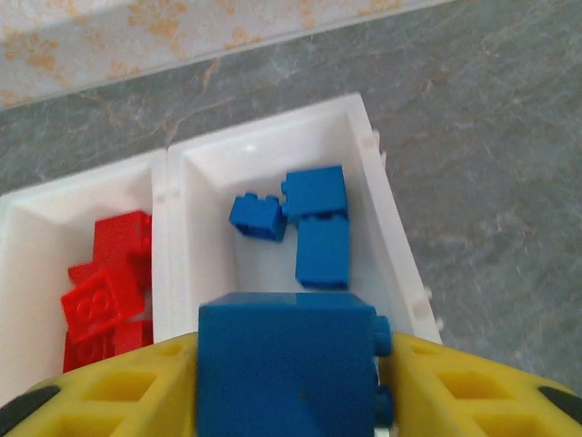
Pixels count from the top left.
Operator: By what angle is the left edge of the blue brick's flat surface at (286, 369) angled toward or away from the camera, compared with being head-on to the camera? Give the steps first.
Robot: Normal (right, down, forward): (-0.04, -0.06, -1.00)
Result: 3 deg away from the camera
